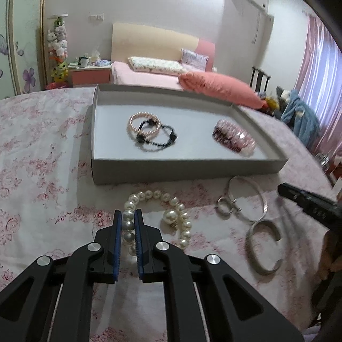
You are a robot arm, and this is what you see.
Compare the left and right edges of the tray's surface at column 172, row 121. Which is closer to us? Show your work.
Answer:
Normal (right, down, forward): [0.28, -0.66, -0.70]
Result: the left edge
